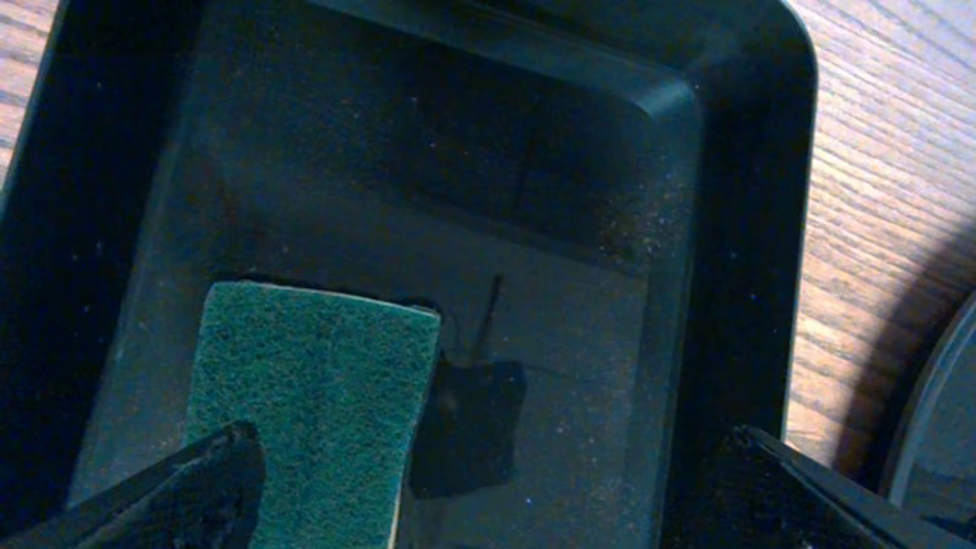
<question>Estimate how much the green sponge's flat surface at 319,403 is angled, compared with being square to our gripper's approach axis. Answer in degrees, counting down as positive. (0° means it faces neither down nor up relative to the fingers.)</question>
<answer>-30</answer>
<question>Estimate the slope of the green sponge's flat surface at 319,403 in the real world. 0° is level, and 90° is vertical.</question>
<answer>3°</answer>
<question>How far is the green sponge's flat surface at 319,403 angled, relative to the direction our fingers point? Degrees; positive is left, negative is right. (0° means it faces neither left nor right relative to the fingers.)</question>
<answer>-14</answer>
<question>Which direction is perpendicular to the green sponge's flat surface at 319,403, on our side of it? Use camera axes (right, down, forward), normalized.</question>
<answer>x=0.21, y=-0.06, z=-0.98</answer>
